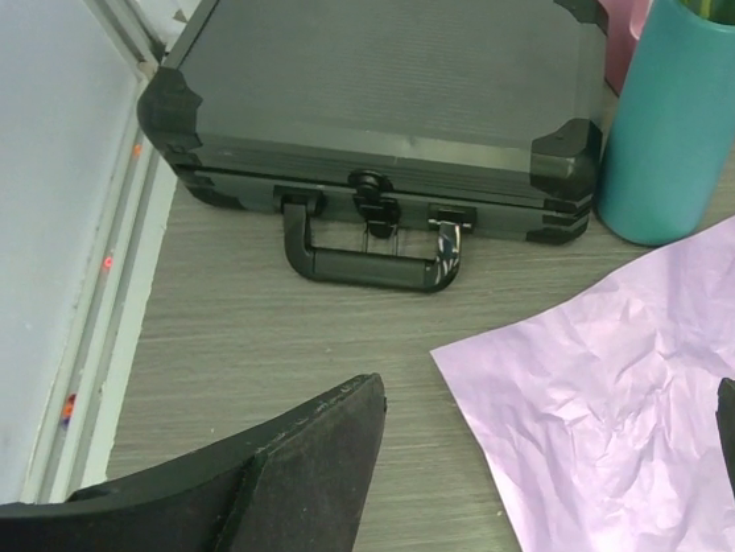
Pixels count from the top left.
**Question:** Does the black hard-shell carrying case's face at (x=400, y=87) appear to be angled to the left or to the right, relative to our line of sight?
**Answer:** left

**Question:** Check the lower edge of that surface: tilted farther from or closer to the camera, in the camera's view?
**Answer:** closer

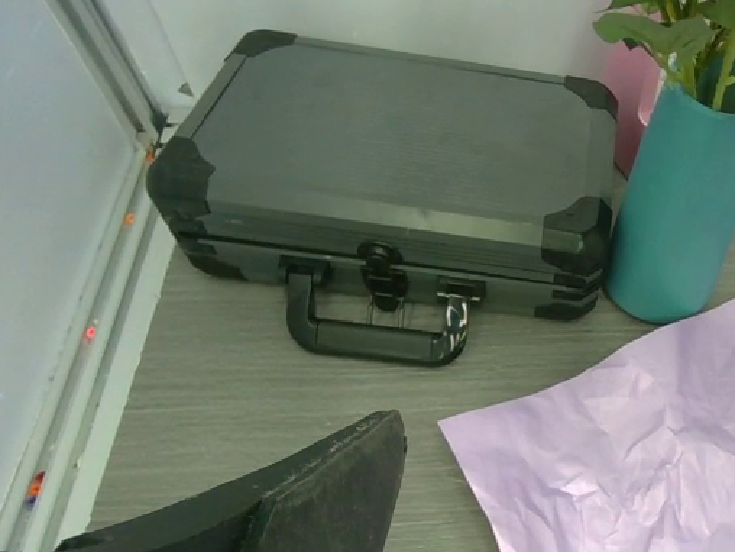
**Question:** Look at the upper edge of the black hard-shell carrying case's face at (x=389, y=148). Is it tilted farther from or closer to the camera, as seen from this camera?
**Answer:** farther

